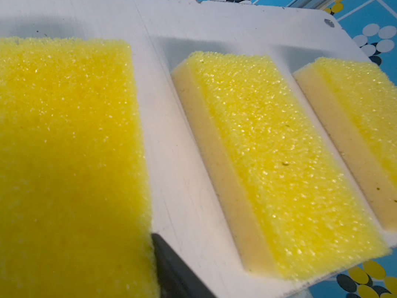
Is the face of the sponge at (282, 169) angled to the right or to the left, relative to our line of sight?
to the right

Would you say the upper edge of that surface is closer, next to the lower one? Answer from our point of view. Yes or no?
no

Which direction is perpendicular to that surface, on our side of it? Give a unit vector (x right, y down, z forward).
[0.63, -0.35, -0.70]

